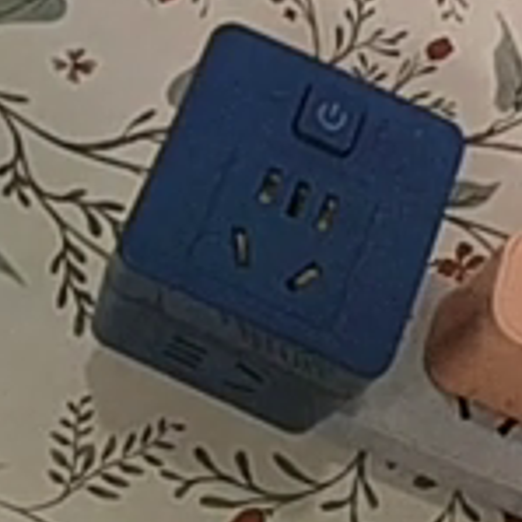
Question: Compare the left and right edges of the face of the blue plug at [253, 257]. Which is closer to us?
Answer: left

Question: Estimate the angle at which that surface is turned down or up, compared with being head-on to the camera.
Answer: up by 18 degrees

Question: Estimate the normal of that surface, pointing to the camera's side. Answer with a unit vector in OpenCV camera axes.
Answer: (0.20, -0.31, -0.93)

